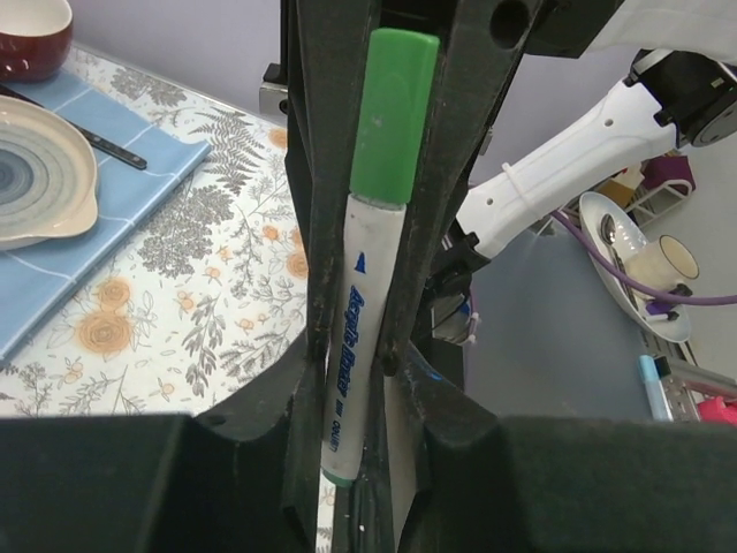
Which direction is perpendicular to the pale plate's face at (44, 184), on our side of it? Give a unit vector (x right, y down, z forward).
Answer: [0.39, -0.54, -0.75]
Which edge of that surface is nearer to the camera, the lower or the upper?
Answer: the lower edge
